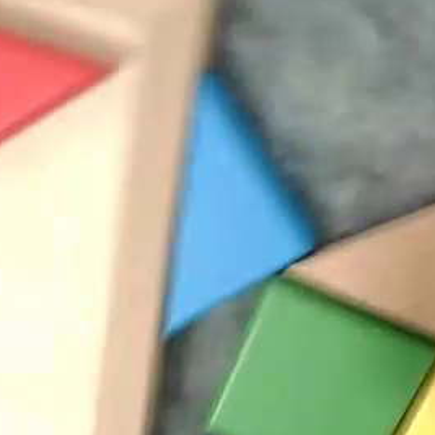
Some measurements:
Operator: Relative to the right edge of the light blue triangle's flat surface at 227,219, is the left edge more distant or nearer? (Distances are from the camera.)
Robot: More distant
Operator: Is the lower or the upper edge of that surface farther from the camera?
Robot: The lower edge
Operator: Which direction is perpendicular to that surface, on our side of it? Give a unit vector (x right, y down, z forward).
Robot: [-0.24, 0.23, -0.94]
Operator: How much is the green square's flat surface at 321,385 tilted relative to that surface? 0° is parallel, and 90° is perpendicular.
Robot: 1°
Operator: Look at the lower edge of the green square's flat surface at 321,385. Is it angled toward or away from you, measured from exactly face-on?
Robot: Away from me
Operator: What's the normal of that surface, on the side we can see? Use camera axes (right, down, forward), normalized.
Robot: [-0.22, 0.21, -0.95]
